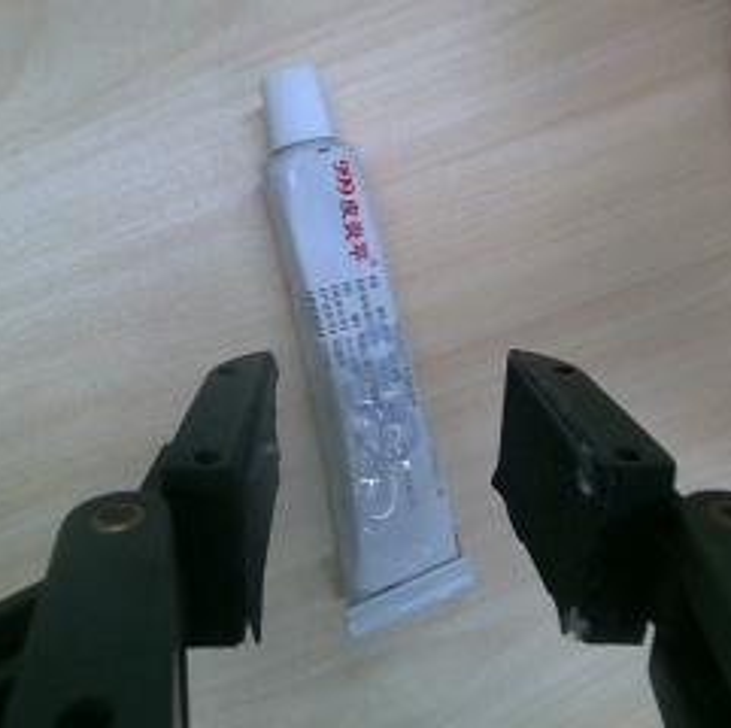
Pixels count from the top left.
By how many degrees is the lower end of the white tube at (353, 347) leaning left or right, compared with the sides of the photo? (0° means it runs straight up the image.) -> 13 degrees right.
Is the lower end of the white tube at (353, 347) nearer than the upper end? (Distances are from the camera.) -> No.
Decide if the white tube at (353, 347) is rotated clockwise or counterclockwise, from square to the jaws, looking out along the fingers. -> Counterclockwise.
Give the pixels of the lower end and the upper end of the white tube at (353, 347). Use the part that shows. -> (415, 624) and (290, 66)
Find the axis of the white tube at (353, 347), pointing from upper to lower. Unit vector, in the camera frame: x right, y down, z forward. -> x=0.21, y=0.96, z=0.20
